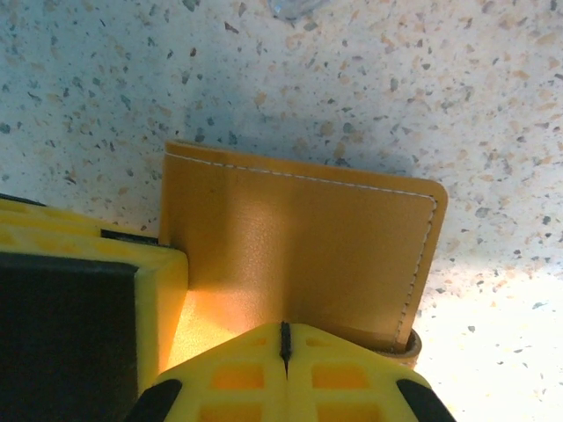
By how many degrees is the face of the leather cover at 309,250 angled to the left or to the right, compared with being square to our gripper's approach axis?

left by 8°

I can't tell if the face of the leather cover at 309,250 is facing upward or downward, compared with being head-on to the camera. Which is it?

down

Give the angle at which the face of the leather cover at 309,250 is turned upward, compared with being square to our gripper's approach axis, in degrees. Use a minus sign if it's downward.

10

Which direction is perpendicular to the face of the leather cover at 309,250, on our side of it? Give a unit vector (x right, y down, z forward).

[-0.15, 0.27, -0.95]

